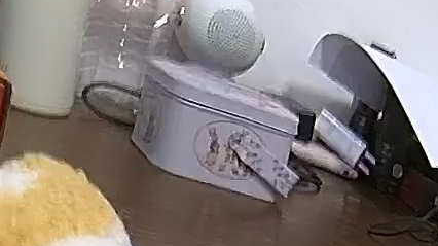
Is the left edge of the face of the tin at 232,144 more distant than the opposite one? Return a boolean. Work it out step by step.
Normal (right, down, forward): x=0.38, y=0.17, z=-0.91
Result: False

